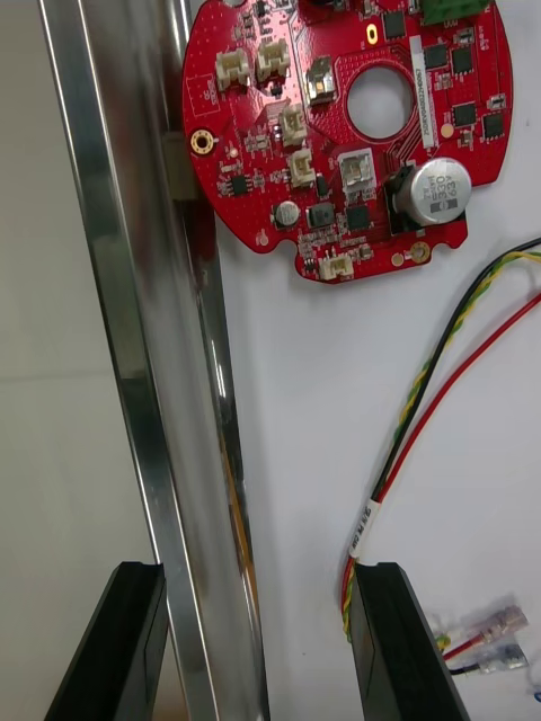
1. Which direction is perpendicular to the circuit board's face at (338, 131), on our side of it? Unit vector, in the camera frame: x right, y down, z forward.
x=0.07, y=0.24, z=-0.97
